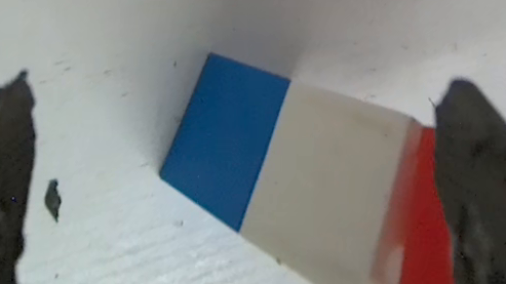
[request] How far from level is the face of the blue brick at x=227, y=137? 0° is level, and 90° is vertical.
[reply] 90 degrees
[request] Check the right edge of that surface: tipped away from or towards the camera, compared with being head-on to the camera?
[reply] Towards
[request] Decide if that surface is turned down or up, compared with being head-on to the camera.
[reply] Up
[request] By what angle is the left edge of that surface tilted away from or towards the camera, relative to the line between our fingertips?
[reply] Away by 48 degrees
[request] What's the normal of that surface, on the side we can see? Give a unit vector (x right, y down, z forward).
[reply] [-0.74, -0.29, -0.61]
